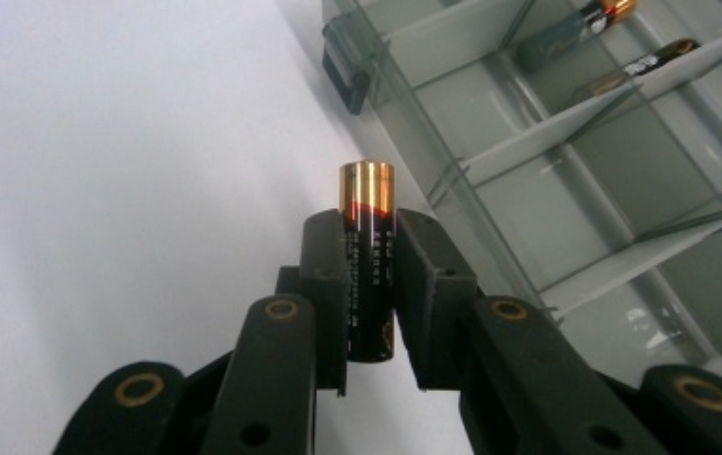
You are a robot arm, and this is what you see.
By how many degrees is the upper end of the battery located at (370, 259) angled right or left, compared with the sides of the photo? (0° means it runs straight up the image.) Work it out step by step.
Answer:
Ends: upper (365, 161); lower (375, 361)
Result: Left by 3°
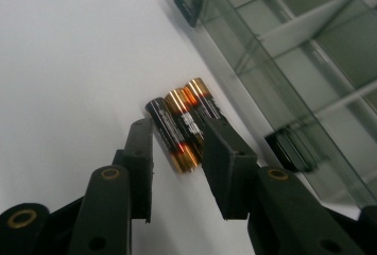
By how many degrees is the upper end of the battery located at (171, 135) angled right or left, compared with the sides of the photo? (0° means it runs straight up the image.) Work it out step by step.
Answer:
Ends: upper (152, 100); lower (190, 171)
Result: Left by 28°
